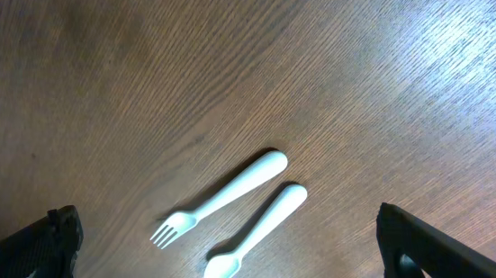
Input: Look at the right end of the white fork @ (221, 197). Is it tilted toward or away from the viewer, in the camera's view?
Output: Toward.
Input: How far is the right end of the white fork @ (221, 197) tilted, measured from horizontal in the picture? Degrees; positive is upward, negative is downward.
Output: 33
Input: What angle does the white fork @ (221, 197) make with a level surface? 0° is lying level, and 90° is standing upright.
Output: 1 degree.
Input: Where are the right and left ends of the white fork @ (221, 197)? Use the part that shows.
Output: (285, 155) and (152, 242)
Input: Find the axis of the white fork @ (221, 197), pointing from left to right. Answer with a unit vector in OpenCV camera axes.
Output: x=0.76, y=-0.55, z=-0.35
